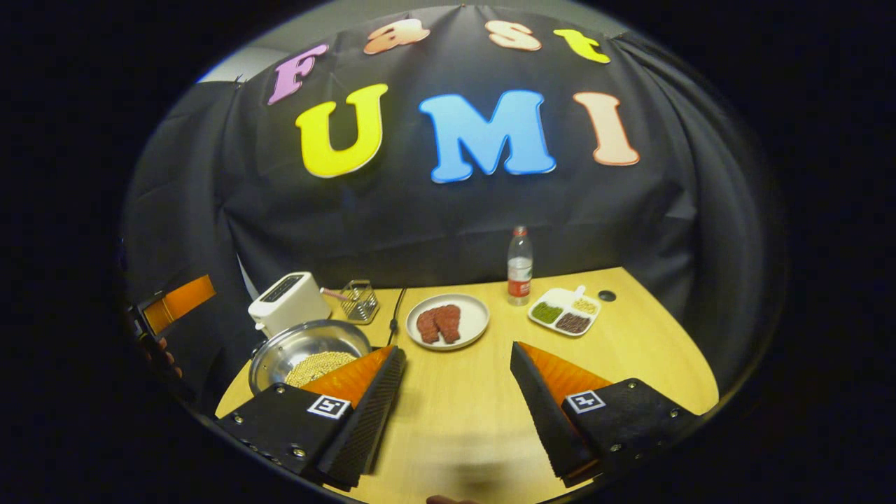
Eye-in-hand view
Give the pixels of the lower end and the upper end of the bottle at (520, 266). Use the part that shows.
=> (519, 305) and (519, 226)
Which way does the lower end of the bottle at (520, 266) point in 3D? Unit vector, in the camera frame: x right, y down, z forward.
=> (0.09, 0.97, 0.21)
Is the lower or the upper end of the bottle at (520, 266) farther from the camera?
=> lower
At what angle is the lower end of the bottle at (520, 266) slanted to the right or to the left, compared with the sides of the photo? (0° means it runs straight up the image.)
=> 0°
